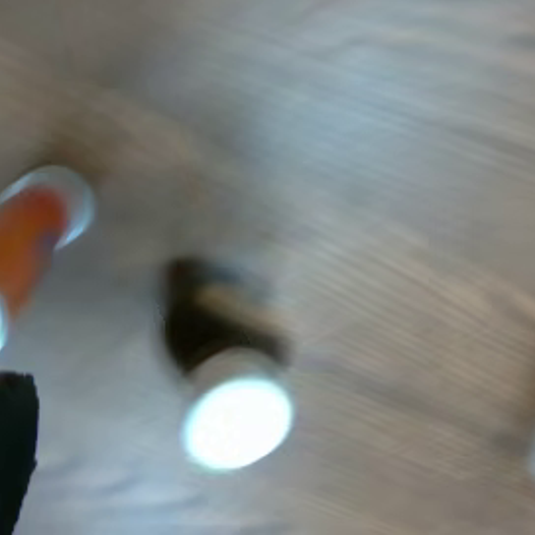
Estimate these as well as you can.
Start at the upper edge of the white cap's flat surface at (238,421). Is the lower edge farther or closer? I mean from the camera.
Farther.
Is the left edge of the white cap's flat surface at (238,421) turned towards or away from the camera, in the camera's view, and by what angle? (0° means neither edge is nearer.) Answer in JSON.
{"direction": "towards", "degrees": 6}
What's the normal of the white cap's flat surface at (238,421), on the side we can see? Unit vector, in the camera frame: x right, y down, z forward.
x=0.13, y=0.34, z=-0.93
